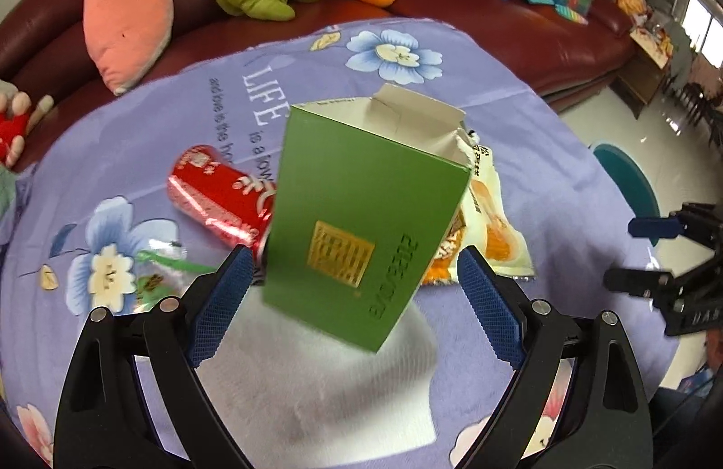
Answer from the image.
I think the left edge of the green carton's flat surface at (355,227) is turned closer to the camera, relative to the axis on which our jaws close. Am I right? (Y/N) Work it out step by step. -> Normal (right, down, forward): [-0.28, 0.46, -0.84]
Line between the fingertips: [1.00, 0.00, 0.05]
Result: N
